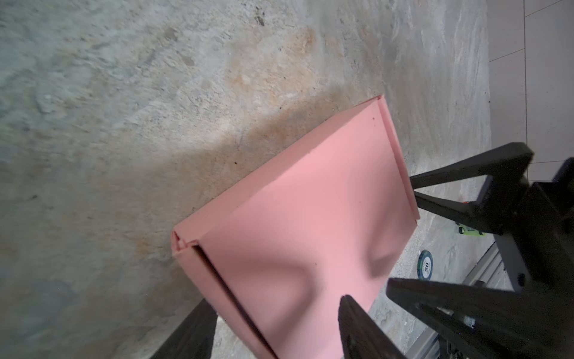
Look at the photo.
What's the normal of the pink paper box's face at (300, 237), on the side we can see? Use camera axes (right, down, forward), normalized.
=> x=0.57, y=-0.08, z=-0.82
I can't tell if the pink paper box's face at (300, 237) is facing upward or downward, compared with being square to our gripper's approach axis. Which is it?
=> up
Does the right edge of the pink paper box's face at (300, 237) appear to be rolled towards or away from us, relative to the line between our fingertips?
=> away
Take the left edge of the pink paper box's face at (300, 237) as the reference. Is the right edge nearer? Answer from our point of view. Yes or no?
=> no
